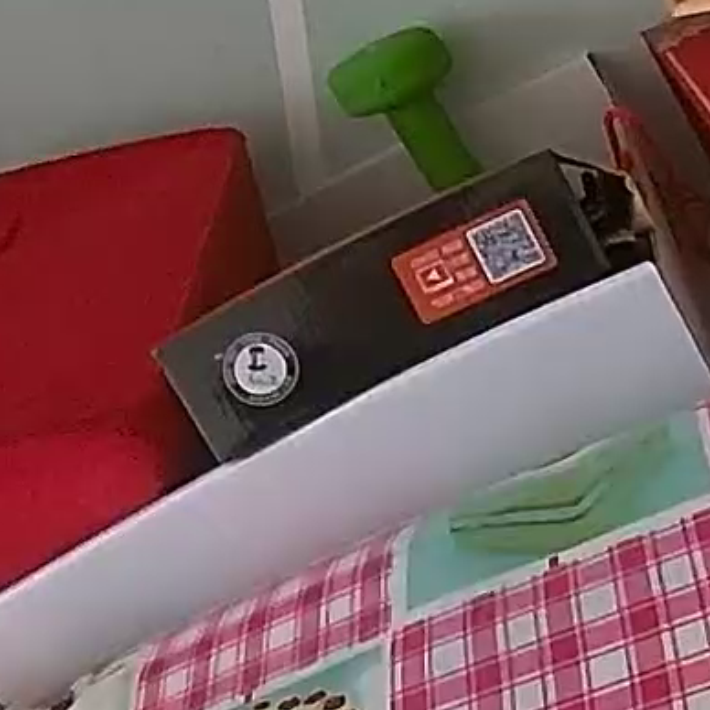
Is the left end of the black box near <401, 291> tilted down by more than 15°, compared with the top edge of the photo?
Yes.

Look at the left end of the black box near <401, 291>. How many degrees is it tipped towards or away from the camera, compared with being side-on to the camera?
9° away from the camera.

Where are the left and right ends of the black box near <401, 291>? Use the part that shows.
<188, 412> and <621, 184>

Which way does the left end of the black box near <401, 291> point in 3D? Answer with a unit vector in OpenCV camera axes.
x=-0.85, y=0.48, z=0.21

